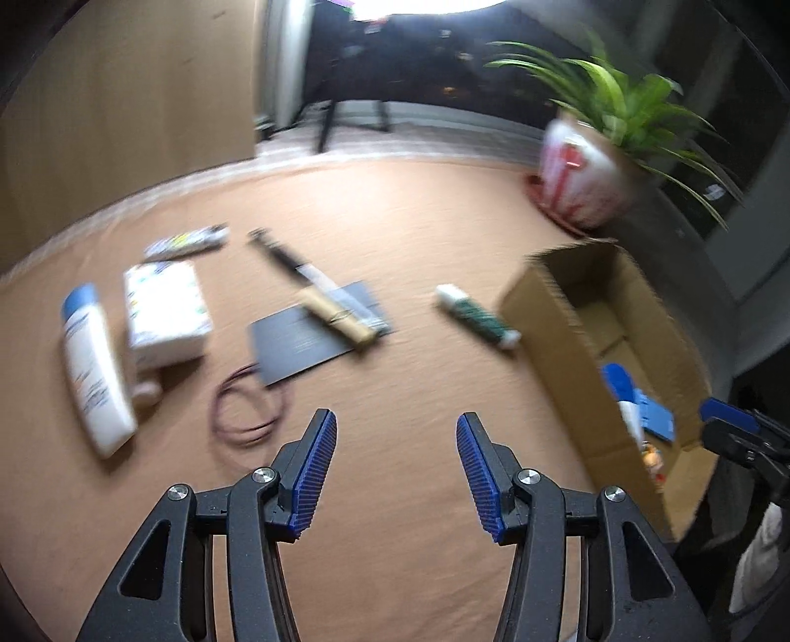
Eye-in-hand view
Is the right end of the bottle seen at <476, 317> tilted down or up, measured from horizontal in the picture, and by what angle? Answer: Down by 38 degrees
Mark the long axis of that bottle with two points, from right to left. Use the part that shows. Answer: <515, 348> and <436, 287>
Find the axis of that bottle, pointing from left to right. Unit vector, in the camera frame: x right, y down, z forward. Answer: (0.78, 0.60, -0.17)
